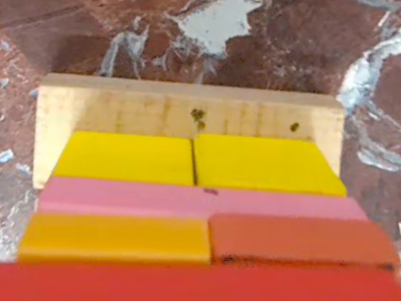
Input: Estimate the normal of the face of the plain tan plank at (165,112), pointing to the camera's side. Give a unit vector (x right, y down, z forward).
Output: (0.03, 0.26, -0.96)
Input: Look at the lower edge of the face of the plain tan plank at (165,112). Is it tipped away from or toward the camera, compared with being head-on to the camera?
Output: Away from the camera
